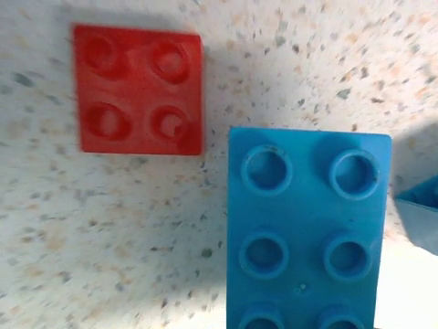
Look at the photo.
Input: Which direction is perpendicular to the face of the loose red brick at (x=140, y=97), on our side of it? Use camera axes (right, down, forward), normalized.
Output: (-0.01, 0.03, -1.00)
